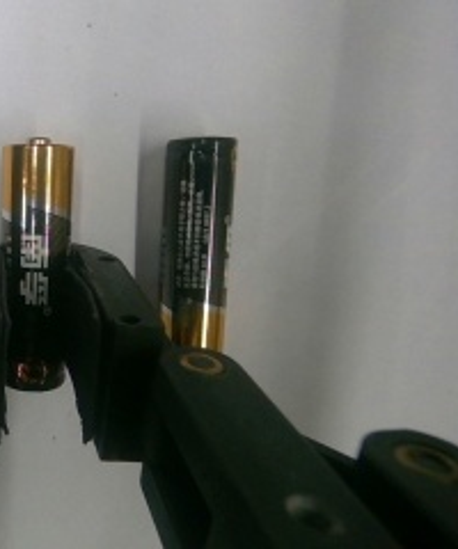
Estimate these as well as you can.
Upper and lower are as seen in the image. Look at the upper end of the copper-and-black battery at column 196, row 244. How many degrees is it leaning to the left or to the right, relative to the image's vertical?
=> Right by 4 degrees
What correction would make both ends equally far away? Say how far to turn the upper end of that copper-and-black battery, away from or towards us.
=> Turn it away from us by 6 degrees
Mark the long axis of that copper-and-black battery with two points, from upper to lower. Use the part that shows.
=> column 202, row 139 and column 189, row 346
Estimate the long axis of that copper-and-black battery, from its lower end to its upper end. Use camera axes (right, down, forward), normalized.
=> [0.07, -0.99, -0.15]
